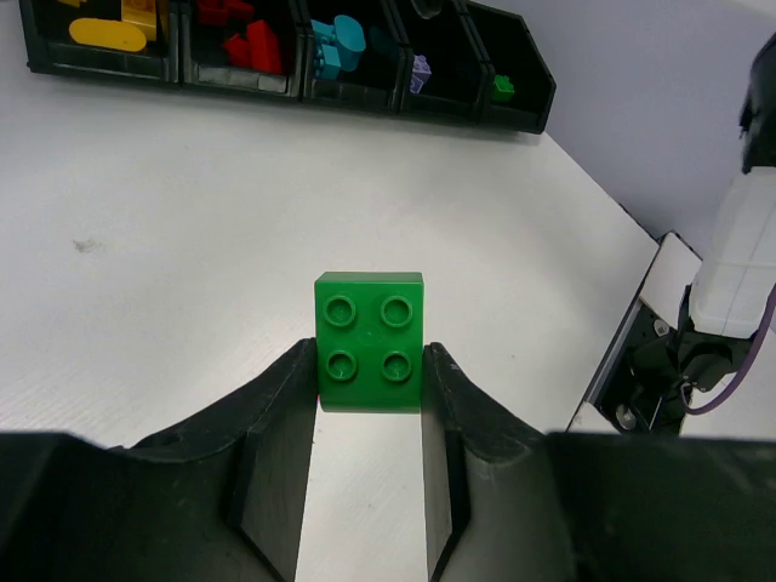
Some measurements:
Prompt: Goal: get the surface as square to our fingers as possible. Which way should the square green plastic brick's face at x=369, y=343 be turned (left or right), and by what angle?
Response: Turn it 6 degrees right

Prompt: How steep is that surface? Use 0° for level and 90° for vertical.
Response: 44 degrees

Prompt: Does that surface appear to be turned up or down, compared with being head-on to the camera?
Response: Down

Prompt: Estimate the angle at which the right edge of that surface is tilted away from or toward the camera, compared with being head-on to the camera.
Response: 6 degrees toward

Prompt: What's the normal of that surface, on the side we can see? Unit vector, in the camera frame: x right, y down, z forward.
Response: [-0.07, 0.13, -0.99]

